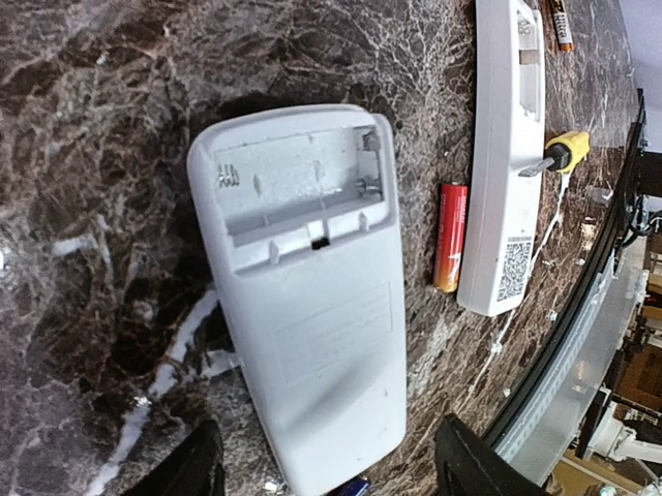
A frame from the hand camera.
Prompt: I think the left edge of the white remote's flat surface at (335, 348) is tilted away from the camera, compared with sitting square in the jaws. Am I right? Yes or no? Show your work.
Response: Normal (right, down, forward): (0.53, 0.23, -0.82)
Line between the fingertips: (1.00, -0.02, 0.01)
Result: No.

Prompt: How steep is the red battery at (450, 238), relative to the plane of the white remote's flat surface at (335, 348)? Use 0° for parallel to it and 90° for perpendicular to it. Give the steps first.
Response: Ends: lower (443, 292); upper (455, 184)
Axis, upper to lower (right, down, forward): (-0.05, 0.98, 0.21)
Other normal: (0.53, 0.23, -0.82)
Result: 1°.

